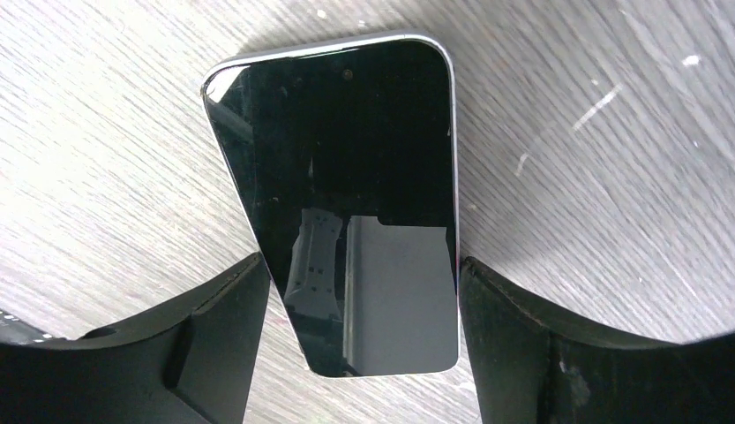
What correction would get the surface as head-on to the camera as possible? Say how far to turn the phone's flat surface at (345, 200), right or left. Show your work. Normal (right, down, forward): x=-0.04, y=0.53, z=-0.85
Result: turn it right by 6°
